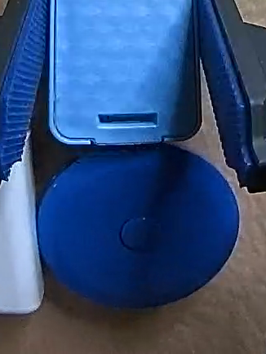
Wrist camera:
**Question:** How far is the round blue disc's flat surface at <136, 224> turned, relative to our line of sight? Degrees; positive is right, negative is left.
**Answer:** 3

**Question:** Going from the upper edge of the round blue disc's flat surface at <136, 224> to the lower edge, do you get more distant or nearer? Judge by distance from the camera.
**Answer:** More distant.

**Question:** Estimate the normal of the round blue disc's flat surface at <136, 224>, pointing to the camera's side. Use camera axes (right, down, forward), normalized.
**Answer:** x=0.05, y=0.25, z=-0.97

